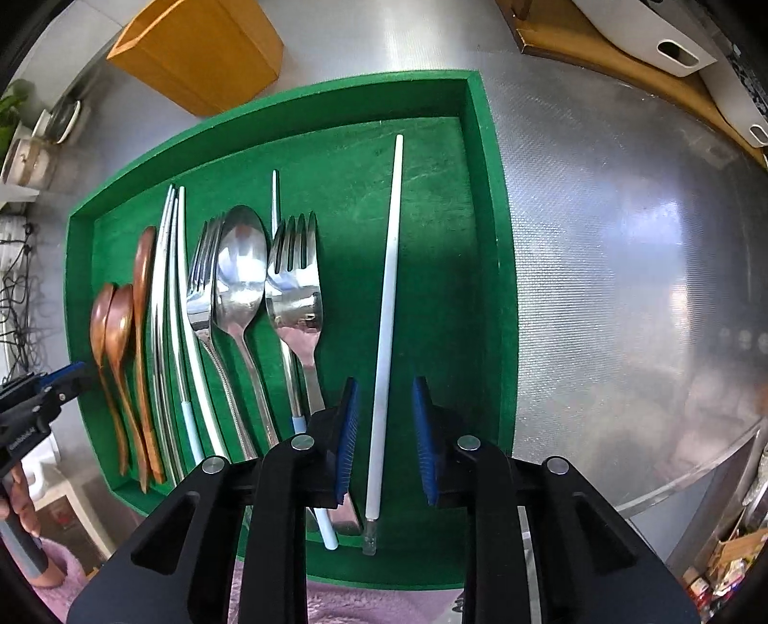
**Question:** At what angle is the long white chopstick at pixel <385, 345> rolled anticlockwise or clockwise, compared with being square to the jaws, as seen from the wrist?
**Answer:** clockwise by 4°

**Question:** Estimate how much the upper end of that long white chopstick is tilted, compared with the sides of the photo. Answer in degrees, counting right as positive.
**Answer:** 4

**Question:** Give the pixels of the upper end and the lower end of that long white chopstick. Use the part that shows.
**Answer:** <400, 134> and <368, 554>

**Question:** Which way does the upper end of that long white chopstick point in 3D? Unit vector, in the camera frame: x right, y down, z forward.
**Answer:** x=0.07, y=-1.00, z=-0.04

